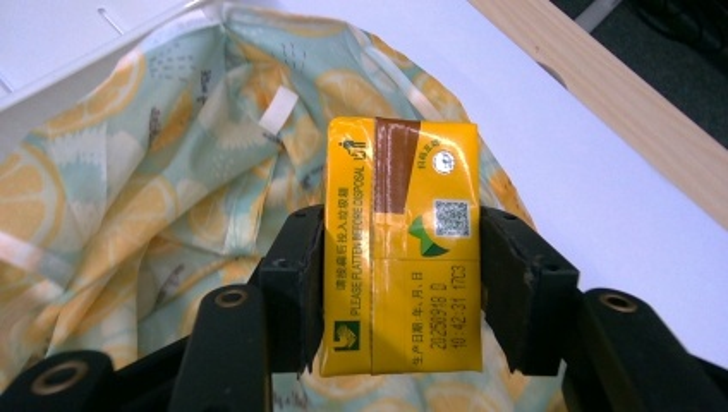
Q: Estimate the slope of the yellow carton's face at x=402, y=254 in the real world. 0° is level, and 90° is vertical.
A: 12°.
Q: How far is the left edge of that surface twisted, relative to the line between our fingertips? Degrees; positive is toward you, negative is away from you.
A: 3
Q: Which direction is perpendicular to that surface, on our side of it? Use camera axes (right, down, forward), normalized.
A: x=0.06, y=-0.16, z=-0.99
